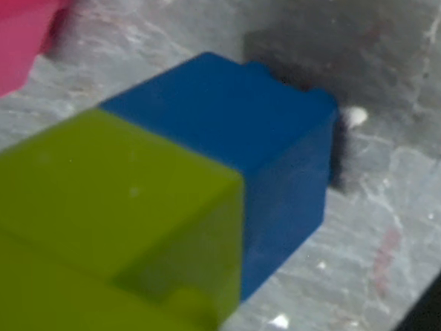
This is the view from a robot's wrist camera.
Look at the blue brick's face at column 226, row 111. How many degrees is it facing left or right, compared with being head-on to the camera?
left by 2°
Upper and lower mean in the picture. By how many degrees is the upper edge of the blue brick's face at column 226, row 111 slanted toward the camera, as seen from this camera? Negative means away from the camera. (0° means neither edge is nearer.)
-49
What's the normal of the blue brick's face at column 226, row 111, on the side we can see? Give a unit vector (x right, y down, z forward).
(-0.04, -0.71, -0.71)
